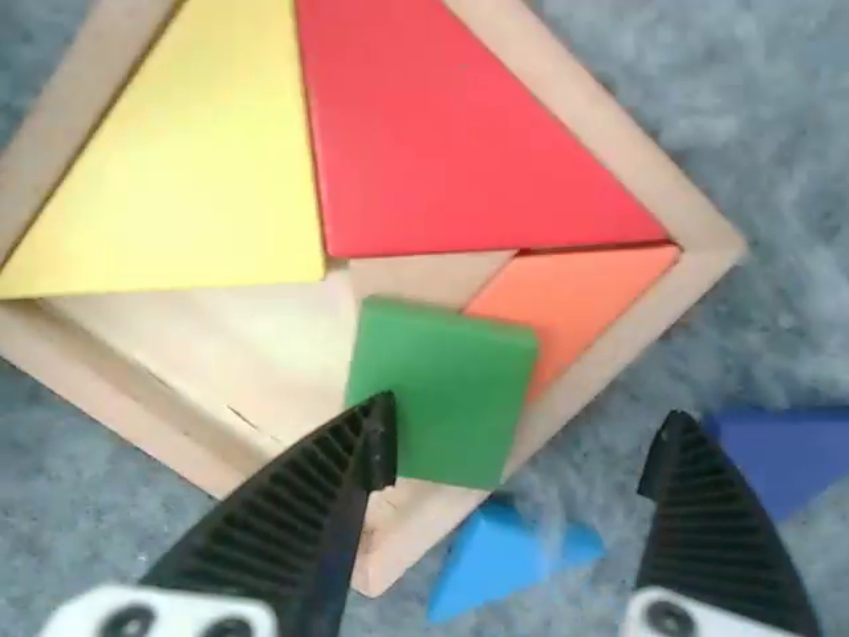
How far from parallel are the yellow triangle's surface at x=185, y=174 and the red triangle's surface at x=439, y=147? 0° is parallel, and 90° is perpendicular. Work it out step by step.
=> Normal (right, down, forward): [0.01, 0.33, -0.94]
Other normal: [0.01, 0.35, -0.94]
Result: 1 degree
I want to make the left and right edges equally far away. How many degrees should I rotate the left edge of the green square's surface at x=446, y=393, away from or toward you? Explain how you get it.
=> Normal (right, down, forward): [-0.03, 0.33, -0.94]
Result: 0 degrees
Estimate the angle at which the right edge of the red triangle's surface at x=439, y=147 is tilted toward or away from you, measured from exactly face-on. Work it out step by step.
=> Normal (right, down, forward): [0.01, 0.35, -0.94]
Result: 2 degrees away
